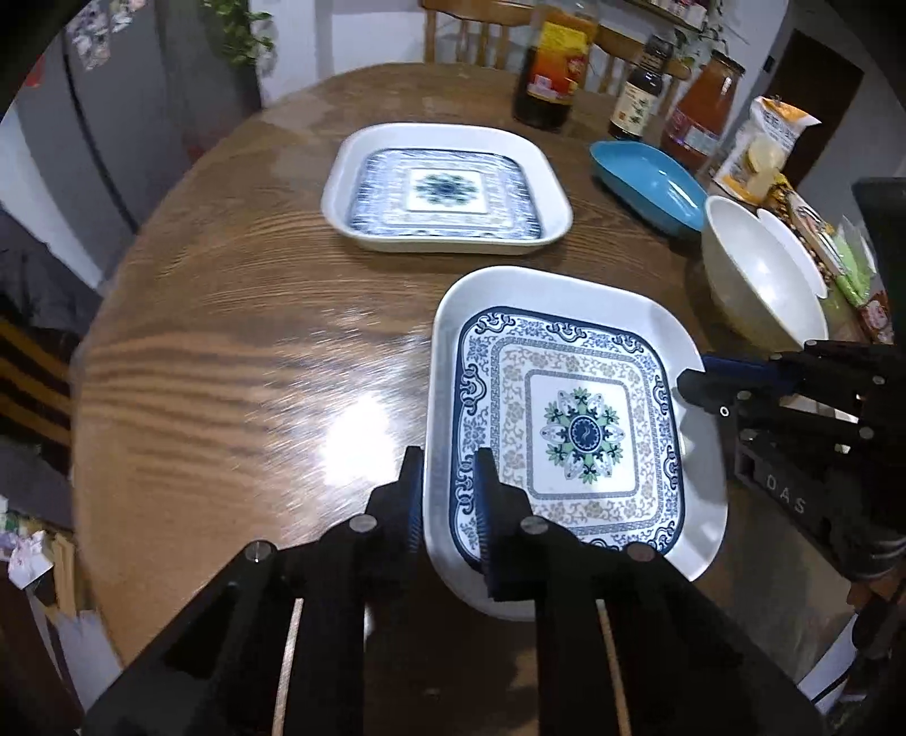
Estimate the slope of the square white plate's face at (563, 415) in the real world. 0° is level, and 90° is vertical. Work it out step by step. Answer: Normal (right, down, forward): x=0.16, y=-0.40, z=-0.90
Up: x=0.10, y=-0.44, z=-0.89
Result: 4°
